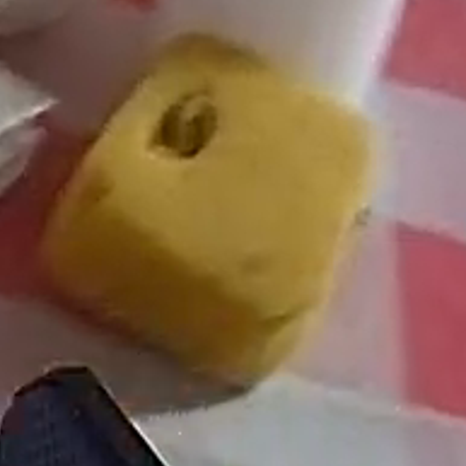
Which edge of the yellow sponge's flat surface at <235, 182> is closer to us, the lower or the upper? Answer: Lower
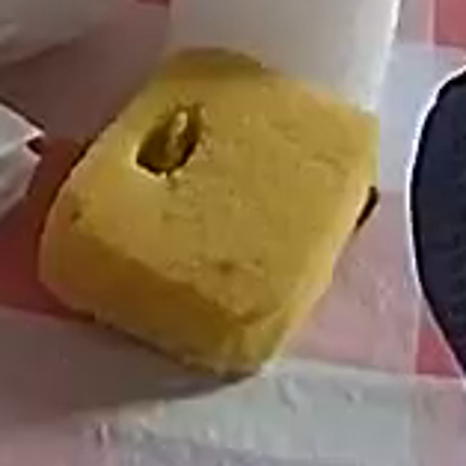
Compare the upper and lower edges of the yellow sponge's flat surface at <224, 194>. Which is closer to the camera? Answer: Lower
